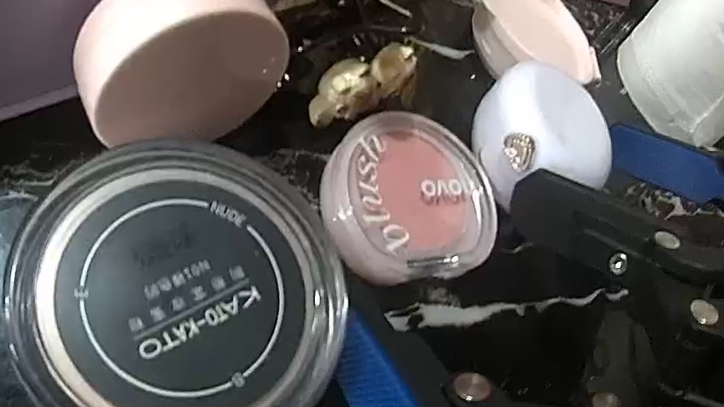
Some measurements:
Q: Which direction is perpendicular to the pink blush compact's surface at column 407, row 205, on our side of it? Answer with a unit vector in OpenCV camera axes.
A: (0.45, -0.39, -0.80)
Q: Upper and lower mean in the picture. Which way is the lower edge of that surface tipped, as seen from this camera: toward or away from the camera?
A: Toward the camera.
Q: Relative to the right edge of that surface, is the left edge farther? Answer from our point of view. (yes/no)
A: No.
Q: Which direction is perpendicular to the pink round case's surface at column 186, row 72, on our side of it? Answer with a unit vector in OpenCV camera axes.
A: (0.53, 0.80, -0.28)
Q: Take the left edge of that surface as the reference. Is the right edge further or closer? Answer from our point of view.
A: Further.
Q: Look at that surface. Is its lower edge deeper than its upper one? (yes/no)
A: Yes.
